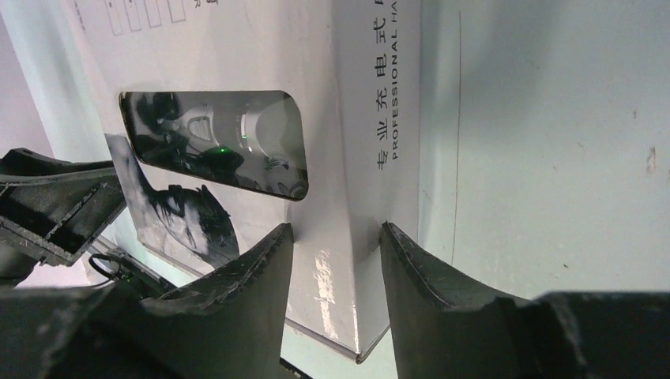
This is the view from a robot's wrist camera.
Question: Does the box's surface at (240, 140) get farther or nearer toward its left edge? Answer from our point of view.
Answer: farther

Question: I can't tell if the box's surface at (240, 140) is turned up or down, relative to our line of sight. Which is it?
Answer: down

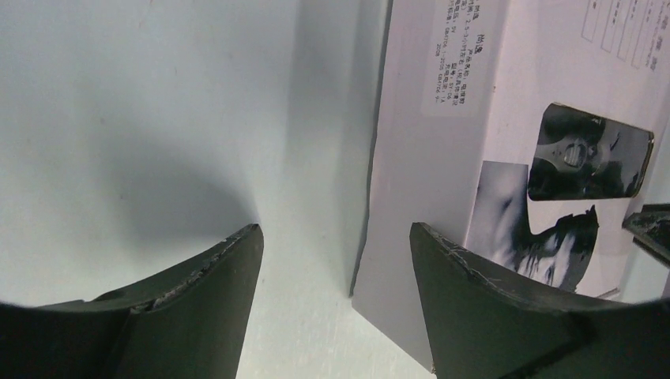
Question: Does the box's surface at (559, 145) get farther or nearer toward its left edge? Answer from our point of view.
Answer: nearer

